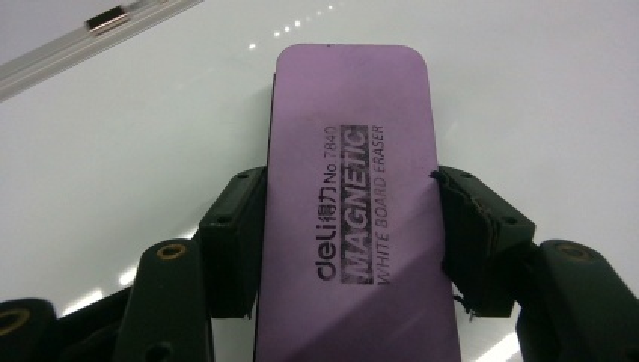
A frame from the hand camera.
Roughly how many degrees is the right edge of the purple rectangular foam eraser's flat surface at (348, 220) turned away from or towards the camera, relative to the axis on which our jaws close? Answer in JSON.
{"direction": "away", "degrees": 1}
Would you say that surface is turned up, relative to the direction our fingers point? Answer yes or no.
Yes.
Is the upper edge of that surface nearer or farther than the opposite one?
Farther.
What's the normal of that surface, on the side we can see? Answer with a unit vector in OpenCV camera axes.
(0.02, -0.33, -0.94)
